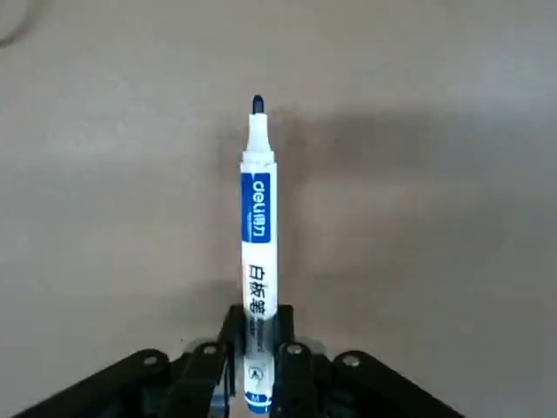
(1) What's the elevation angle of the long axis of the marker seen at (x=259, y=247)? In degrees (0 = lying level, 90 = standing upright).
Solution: 5 degrees
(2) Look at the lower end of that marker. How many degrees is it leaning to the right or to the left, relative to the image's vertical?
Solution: 0 degrees
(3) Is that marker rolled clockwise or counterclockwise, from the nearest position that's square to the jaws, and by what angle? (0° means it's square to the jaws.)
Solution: 1 degree CW
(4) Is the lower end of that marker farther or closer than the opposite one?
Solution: Farther
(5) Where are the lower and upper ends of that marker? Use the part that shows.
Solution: (x=259, y=413) and (x=258, y=95)
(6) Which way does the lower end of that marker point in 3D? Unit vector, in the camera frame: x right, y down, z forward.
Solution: [0.00, 0.99, 0.12]
